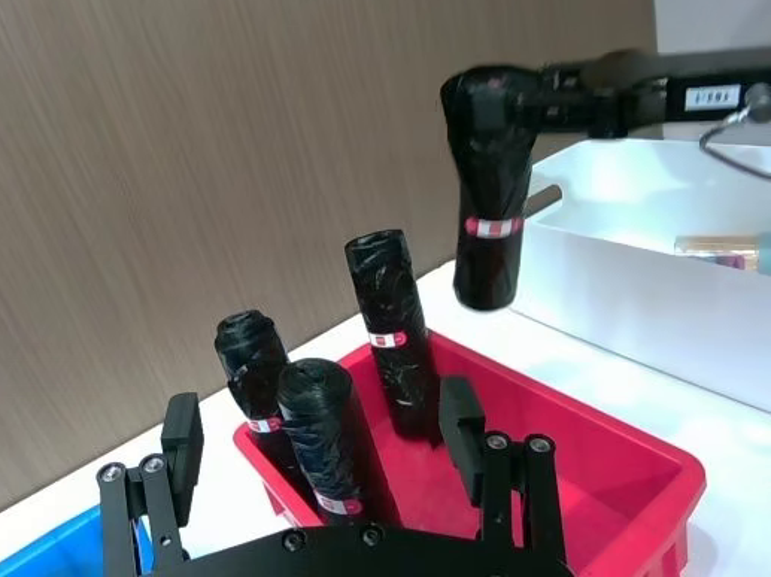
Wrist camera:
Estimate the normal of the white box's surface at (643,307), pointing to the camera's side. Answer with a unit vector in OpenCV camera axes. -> [-0.77, 0.52, -0.36]
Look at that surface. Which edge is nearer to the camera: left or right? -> Right
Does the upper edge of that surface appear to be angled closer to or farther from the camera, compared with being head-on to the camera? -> Closer
